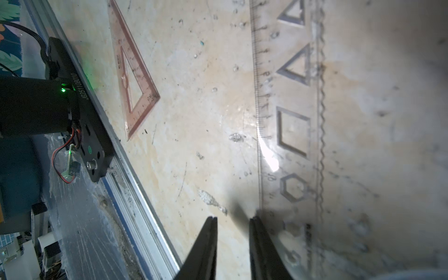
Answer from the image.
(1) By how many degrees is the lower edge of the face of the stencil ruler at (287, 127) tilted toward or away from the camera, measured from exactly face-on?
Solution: away by 7°
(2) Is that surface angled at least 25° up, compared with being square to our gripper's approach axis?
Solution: no
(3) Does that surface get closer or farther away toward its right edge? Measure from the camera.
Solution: closer
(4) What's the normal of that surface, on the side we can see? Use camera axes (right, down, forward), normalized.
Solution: (-0.55, 0.17, -0.82)
